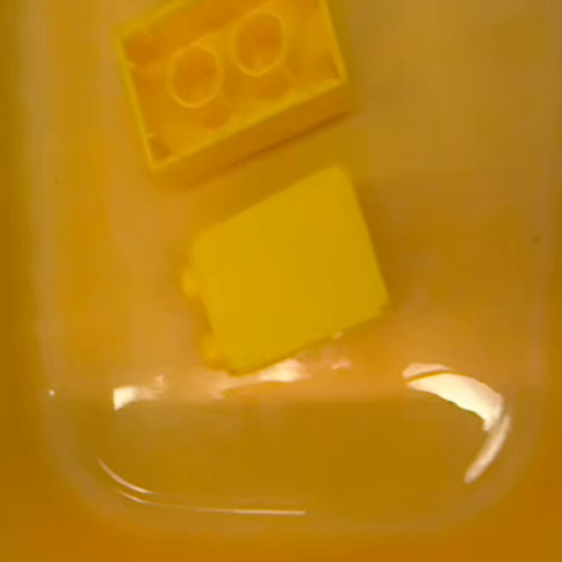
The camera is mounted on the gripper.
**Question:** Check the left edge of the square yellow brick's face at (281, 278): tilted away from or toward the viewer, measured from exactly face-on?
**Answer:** away

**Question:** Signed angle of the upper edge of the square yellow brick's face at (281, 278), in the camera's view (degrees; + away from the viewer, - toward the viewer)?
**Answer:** 6

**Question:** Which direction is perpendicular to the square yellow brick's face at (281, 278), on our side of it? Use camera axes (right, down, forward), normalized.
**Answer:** [-0.14, -0.10, -0.98]

